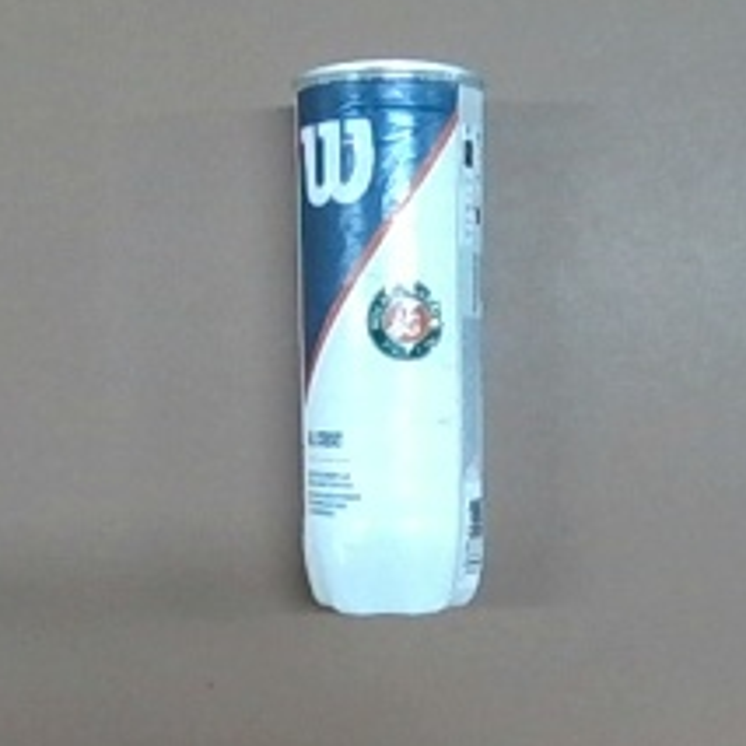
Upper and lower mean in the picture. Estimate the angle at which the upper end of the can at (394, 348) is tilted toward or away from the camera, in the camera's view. away by 1 deg
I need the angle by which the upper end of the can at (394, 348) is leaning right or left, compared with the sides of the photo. right by 1 deg
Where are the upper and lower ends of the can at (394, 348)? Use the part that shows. (399, 61) and (389, 614)
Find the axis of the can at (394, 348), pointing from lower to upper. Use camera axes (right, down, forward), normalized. (0.02, -1.00, 0.01)
